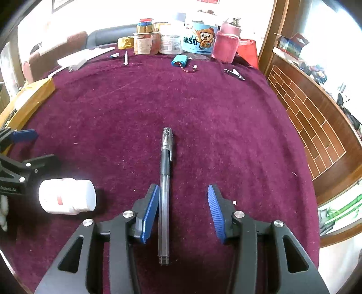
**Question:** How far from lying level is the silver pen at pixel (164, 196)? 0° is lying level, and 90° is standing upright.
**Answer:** 2°.

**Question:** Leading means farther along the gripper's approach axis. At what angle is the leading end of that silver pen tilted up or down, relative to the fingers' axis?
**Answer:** Up by 43°.

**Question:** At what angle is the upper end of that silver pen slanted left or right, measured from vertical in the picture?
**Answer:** Right by 2°.

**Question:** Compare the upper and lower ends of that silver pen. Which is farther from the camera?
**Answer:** The upper end.

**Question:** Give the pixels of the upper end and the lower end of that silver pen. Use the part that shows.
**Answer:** (168, 127) and (163, 264)

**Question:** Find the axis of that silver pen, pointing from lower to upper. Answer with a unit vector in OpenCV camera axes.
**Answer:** x=0.00, y=-0.82, z=0.57

